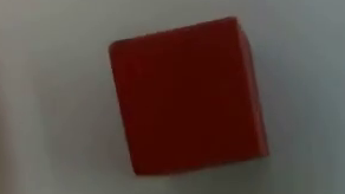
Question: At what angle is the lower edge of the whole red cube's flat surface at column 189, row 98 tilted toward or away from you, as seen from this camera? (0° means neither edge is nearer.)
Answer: 8 degrees toward me

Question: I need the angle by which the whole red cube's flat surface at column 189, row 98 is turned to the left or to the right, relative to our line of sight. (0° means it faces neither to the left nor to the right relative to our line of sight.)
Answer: 12 degrees to the left

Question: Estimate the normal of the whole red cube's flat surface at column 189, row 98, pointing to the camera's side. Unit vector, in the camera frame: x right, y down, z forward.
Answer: x=-0.22, y=-0.13, z=-0.97

